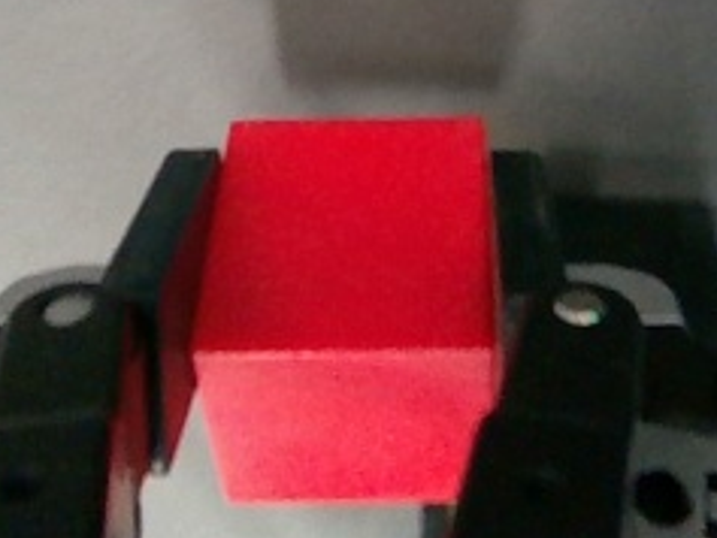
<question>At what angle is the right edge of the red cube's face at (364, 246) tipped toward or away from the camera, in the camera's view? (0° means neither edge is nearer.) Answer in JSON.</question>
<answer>{"direction": "toward", "degrees": 2}</answer>
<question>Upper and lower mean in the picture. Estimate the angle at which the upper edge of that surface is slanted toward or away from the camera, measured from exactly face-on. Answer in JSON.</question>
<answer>{"direction": "away", "degrees": 36}</answer>
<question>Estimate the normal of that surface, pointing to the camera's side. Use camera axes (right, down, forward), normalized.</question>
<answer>(-0.04, -0.58, -0.82)</answer>
